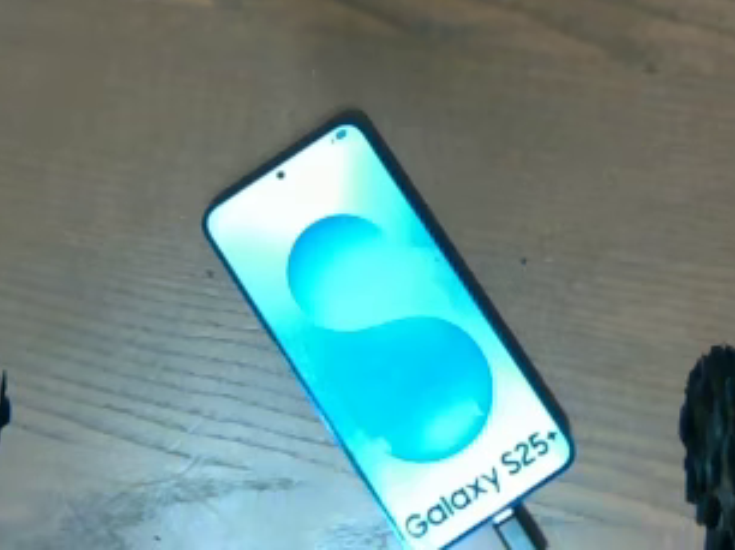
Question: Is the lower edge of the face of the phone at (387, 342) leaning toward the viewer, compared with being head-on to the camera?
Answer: No.

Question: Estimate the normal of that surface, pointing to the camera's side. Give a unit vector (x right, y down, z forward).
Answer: x=-0.01, y=0.13, z=-0.99

